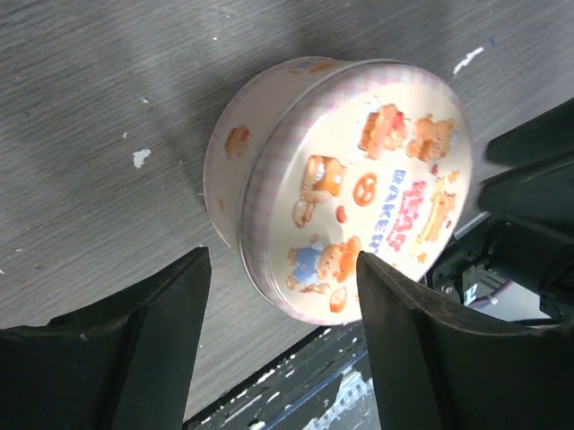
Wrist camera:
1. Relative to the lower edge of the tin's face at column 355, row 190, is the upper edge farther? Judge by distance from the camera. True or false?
false
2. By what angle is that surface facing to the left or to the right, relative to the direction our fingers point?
30 degrees right
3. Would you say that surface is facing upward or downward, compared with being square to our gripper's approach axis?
up
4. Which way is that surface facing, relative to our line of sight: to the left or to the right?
right
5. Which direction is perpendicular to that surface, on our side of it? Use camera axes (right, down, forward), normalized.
x=0.47, y=0.39, z=-0.79
